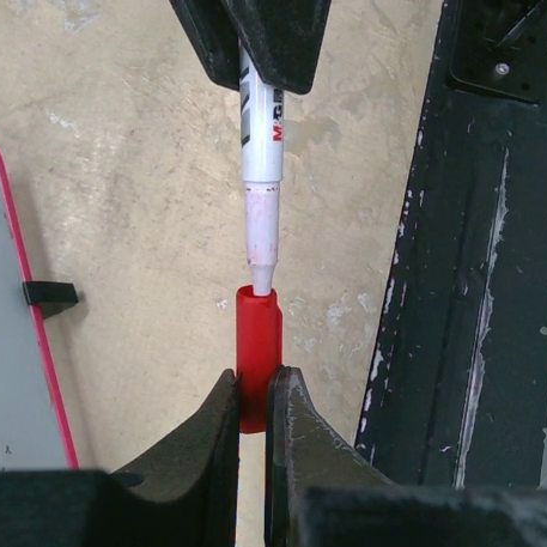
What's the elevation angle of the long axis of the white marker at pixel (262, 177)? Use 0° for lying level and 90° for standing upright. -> 35°
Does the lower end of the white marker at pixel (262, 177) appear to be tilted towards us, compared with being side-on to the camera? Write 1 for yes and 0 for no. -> 0
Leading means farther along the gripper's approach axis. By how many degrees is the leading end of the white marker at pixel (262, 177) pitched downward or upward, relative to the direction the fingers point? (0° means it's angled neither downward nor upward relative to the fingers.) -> 64° up
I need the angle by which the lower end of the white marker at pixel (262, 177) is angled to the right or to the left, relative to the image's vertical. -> 1° right
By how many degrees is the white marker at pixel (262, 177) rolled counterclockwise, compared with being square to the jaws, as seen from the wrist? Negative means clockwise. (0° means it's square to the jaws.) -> 0
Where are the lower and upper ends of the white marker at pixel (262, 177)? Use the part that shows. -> (264, 295) and (260, 48)
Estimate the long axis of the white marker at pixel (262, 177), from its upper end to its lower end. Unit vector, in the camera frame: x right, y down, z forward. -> x=0.01, y=0.94, z=0.34
